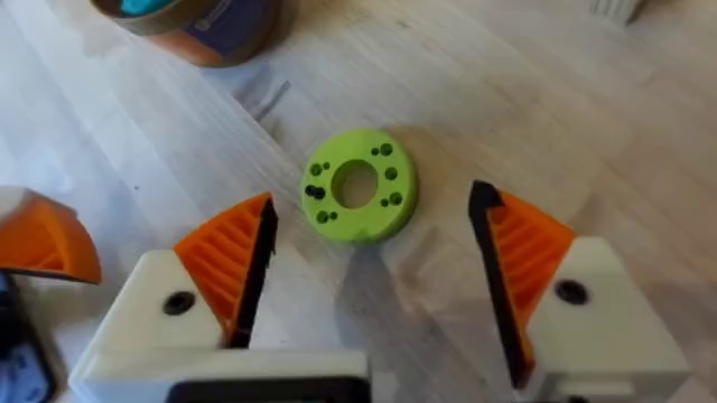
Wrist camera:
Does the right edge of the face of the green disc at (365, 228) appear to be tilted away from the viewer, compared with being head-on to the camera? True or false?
False

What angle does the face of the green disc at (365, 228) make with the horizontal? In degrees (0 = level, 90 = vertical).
1°

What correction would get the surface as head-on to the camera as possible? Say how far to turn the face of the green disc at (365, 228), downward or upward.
Turn it 12° down

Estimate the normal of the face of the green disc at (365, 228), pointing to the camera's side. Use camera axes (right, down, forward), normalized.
x=-0.29, y=-0.27, z=-0.92

